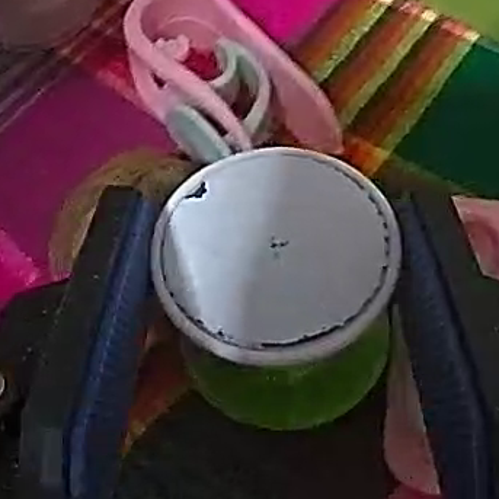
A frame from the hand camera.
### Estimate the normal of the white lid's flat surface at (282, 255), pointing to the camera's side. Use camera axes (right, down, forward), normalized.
[-0.13, -0.45, -0.88]

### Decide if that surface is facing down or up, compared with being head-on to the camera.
Up

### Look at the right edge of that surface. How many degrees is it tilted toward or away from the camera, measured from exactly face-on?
6° toward

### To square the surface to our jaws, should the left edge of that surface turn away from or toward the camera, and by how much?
Turn it 7° toward the camera

